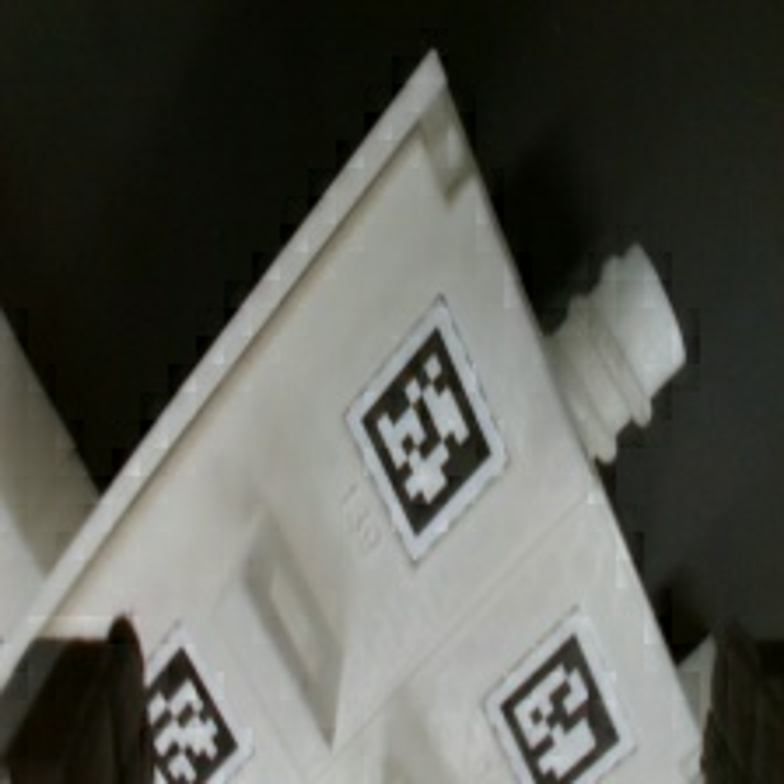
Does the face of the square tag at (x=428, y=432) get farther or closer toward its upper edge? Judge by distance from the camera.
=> closer
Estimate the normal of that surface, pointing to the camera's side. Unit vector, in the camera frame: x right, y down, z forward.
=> (-0.07, 0.35, -0.94)
